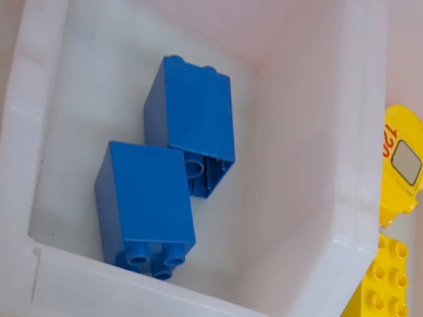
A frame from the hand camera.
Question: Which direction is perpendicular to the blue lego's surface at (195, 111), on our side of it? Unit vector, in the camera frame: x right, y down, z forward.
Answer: x=0.41, y=-0.52, z=-0.75

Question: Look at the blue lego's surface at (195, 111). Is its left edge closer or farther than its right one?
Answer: Closer.

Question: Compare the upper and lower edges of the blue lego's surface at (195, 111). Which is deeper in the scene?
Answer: The upper edge.

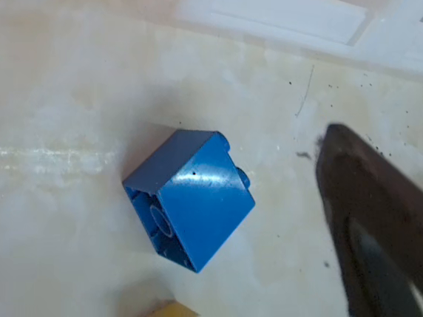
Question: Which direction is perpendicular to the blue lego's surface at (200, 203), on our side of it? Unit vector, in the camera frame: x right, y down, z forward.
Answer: x=0.56, y=0.03, z=-0.83

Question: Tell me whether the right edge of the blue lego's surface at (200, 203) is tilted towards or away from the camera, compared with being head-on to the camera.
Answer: Away from the camera.

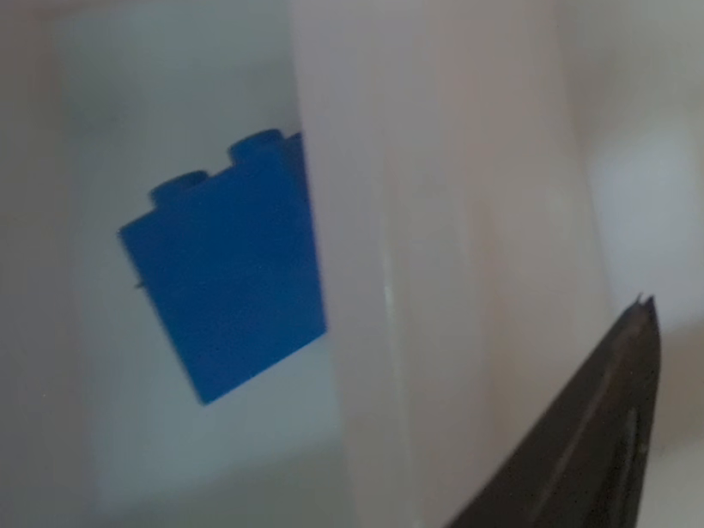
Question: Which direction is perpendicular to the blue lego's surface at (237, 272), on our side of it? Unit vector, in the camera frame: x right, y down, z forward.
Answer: x=-0.50, y=0.19, z=-0.85

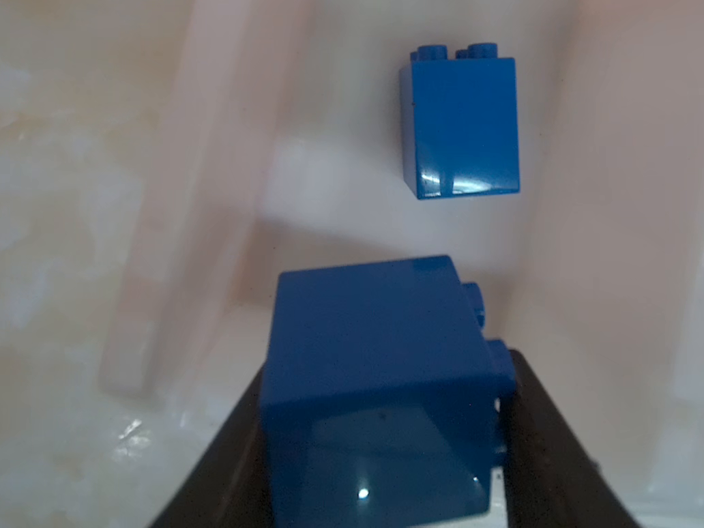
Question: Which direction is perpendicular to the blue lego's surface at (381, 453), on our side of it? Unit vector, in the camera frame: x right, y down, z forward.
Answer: x=0.04, y=0.46, z=-0.89

